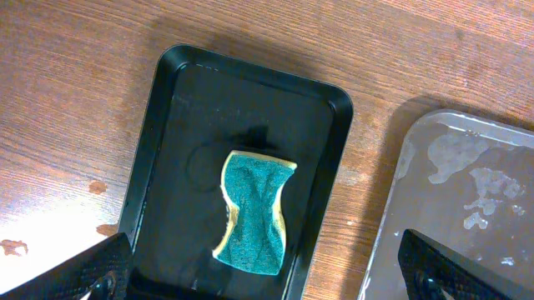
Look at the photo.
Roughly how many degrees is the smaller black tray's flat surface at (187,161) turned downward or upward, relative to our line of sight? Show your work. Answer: Normal (right, down, forward): (0.03, 0.05, -1.00)
Result: 5° downward
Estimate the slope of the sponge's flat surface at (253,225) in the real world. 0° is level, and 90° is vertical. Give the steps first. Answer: Normal (right, down, forward): (0.08, 0.04, -1.00)
Up: (0.03, 0.04, -1.00)
Result: 3°
